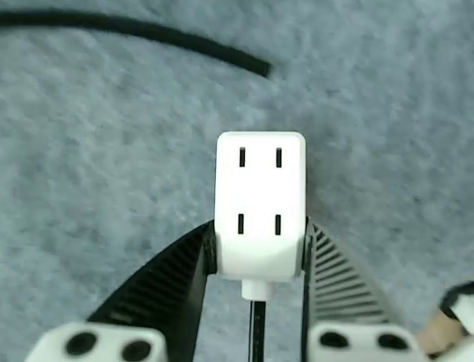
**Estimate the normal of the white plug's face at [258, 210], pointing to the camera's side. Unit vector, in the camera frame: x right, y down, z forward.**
x=-0.14, y=-0.02, z=-0.99

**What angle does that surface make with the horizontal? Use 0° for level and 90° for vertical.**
28°

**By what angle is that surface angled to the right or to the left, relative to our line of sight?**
left by 4°

